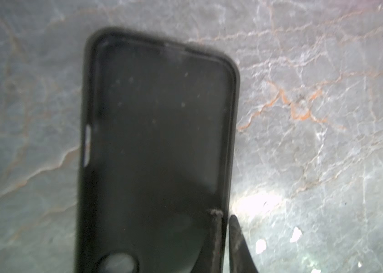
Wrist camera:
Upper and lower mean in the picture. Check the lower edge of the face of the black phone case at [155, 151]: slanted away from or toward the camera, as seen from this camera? away
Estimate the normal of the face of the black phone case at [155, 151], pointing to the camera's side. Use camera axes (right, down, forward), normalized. (0.05, 0.09, -1.00)
